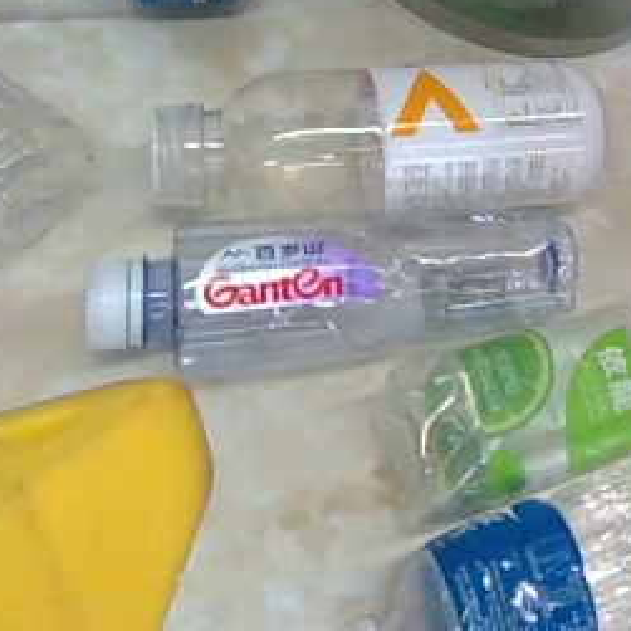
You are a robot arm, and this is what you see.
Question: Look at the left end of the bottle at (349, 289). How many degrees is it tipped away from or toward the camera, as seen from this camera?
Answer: Toward the camera by 14 degrees.

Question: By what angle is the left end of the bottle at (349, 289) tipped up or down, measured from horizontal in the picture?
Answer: Down by 5 degrees.

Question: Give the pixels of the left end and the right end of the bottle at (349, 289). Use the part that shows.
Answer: (86, 312) and (577, 269)

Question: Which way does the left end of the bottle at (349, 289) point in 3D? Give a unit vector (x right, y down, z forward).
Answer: [-0.98, 0.06, -0.20]

